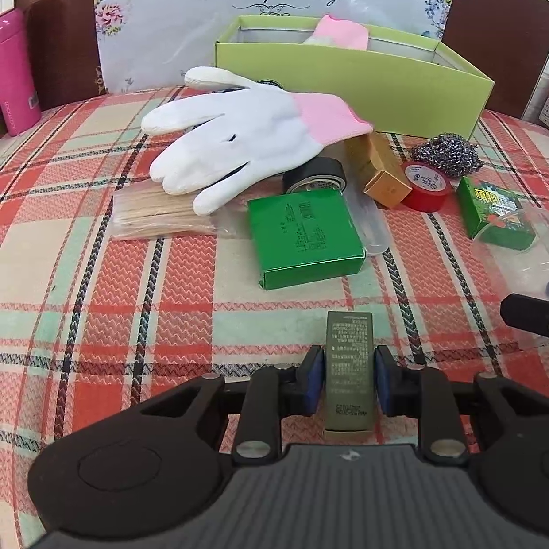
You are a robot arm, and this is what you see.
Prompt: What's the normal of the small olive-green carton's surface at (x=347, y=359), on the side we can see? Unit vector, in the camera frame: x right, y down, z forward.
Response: [-0.11, -0.66, -0.75]

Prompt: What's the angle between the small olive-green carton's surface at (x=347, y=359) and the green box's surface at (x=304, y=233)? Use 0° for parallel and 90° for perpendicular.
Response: 10°

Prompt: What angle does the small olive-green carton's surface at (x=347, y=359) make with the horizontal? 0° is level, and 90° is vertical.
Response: 9°

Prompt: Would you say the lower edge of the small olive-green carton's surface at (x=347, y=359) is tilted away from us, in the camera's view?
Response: No

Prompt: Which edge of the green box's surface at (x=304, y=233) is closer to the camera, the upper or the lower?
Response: Lower

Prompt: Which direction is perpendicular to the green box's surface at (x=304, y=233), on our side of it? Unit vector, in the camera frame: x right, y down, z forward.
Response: [-0.02, -0.54, -0.84]

